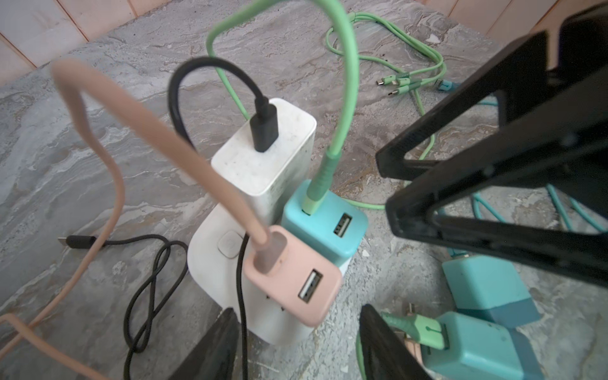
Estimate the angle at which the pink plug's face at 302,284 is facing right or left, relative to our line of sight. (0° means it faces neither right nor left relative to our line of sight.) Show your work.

Normal (right, down, forward): (0.11, -0.45, -0.89)
Result: 6 degrees right

